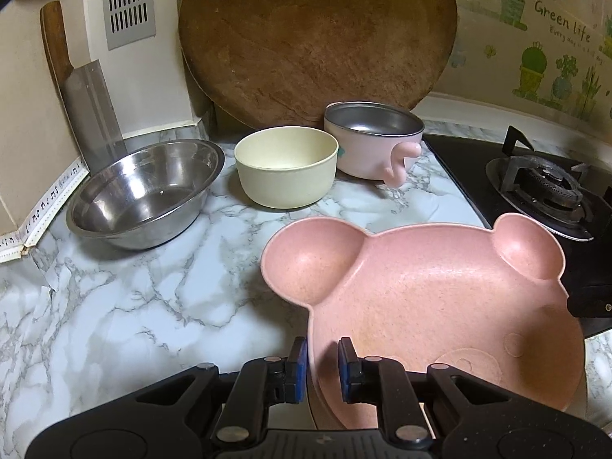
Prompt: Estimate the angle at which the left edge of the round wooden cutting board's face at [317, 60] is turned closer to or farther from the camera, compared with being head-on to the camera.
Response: closer by 11°

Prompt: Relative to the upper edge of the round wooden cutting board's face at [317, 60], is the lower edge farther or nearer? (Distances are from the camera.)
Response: farther

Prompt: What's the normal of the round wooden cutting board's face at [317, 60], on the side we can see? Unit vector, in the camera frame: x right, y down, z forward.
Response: x=0.16, y=0.67, z=-0.72

